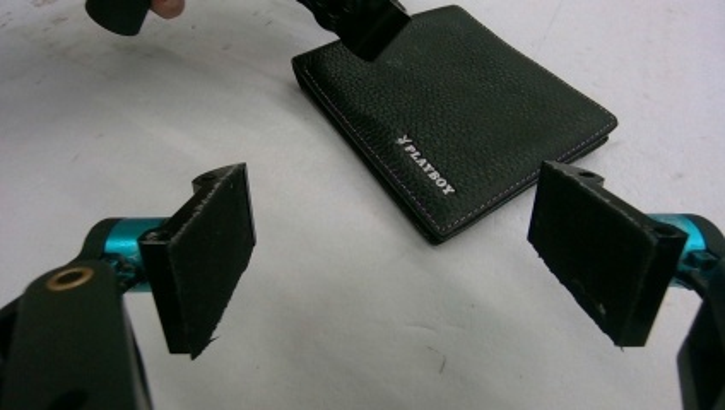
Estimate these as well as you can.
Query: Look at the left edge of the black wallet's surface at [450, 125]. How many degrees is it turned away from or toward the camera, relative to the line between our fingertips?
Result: away from the camera by 3°
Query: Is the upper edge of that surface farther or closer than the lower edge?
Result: farther
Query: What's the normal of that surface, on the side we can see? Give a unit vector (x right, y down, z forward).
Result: [-0.04, -0.52, -0.85]
